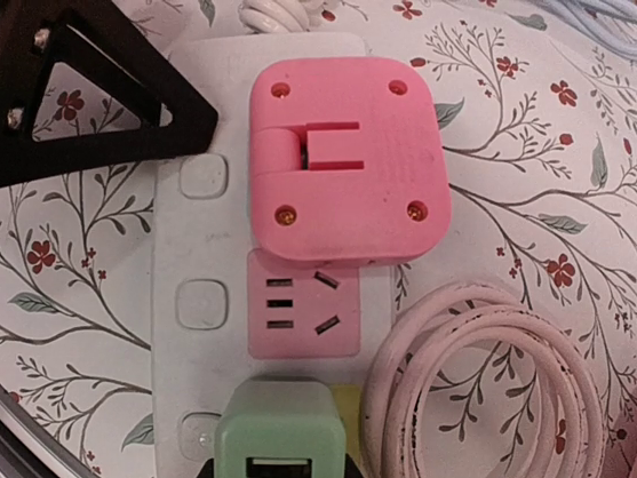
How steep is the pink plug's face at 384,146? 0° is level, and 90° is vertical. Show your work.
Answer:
Normal (right, down, forward): [0.01, -0.22, -0.98]
Up: [0.04, -0.20, -0.98]
Result: 2°
